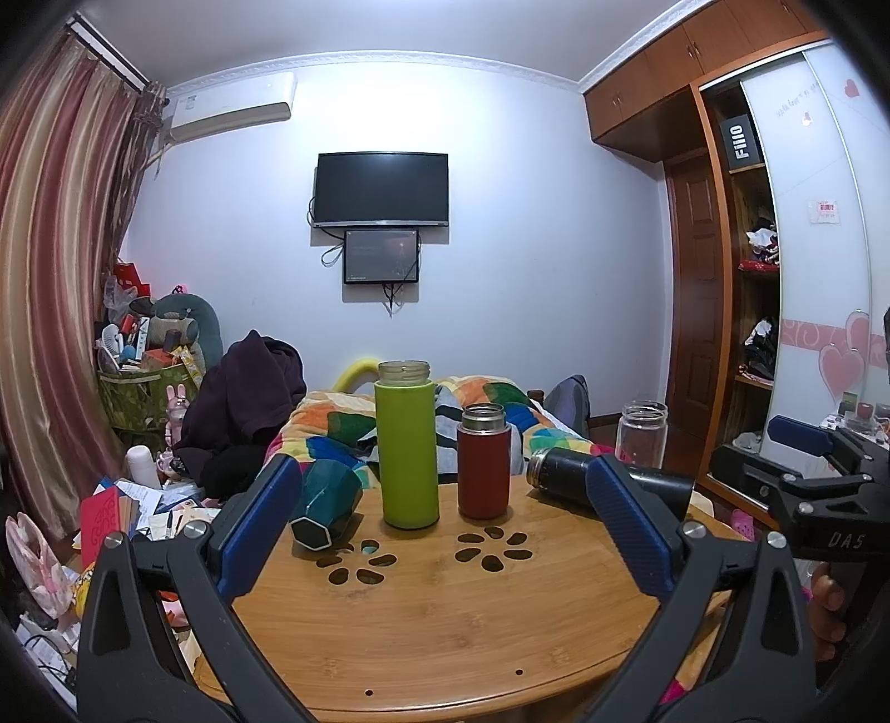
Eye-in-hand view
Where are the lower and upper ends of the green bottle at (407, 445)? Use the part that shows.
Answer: (410, 529) and (405, 361)
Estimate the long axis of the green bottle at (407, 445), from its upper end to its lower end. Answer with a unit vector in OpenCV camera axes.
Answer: [-0.01, 0.99, 0.11]
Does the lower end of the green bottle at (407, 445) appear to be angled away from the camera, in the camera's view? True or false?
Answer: True
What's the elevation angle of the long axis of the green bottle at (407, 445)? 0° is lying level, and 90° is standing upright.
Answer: 88°
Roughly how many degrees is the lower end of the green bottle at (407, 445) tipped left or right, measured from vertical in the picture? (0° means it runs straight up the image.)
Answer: 1° right
